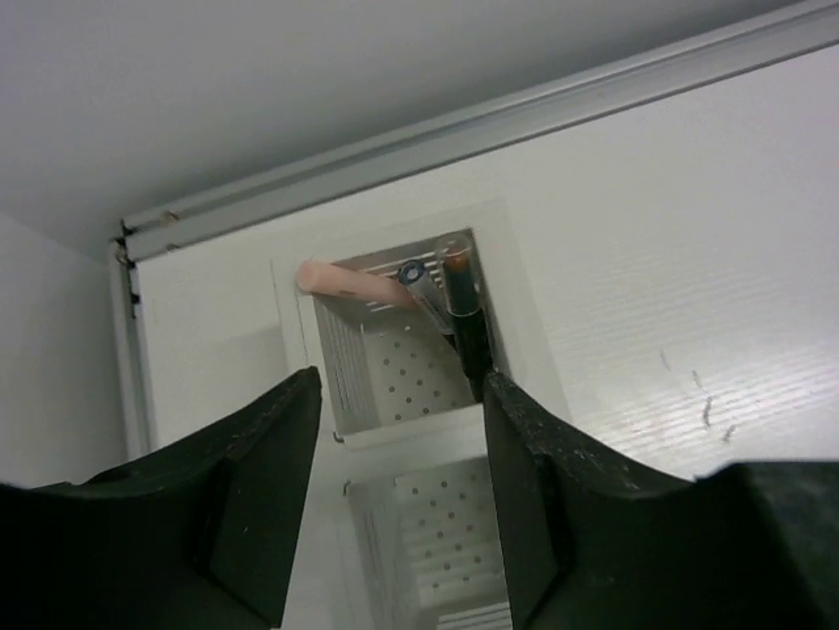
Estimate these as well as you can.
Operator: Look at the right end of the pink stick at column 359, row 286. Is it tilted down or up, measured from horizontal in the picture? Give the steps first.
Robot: Ends: right column 420, row 299; left column 295, row 274
Result: Down.
